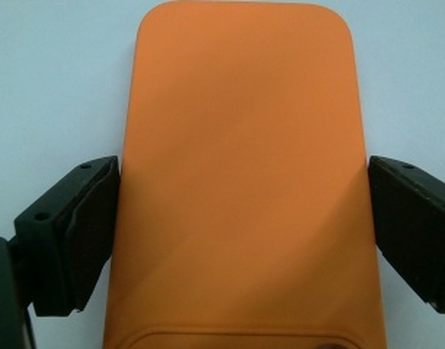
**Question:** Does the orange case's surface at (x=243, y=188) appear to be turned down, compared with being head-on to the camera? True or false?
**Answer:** False.

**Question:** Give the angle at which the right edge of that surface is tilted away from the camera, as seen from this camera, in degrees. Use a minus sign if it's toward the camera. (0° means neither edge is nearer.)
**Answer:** 5

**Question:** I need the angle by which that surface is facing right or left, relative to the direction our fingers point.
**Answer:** Right by 1°.

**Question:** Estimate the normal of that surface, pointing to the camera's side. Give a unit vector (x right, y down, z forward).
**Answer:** x=0.01, y=-0.28, z=-0.96

